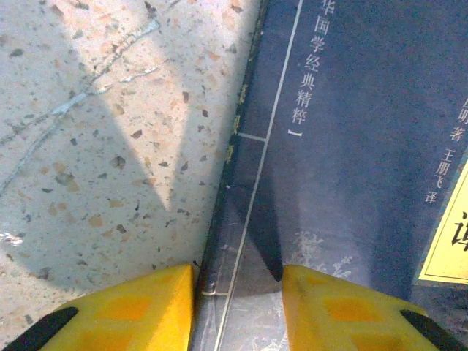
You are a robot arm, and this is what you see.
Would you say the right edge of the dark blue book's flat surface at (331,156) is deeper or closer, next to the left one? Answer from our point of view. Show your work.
Normal (right, down, forward): [0.25, 0.24, -0.94]
Result: Deeper

